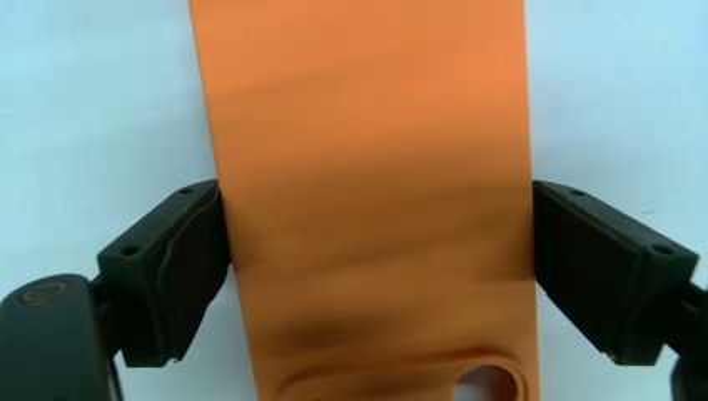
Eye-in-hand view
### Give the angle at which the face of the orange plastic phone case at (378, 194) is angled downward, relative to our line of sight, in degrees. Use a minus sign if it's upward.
9

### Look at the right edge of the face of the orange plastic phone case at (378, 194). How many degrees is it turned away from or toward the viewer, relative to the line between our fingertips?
1° away from the viewer.

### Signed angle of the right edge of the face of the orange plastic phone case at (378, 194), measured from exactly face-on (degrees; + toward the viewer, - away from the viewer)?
-4

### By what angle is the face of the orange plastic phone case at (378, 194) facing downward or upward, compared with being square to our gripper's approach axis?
7° upward.

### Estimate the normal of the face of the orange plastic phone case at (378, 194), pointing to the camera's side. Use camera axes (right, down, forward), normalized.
x=0.01, y=0.17, z=-0.98

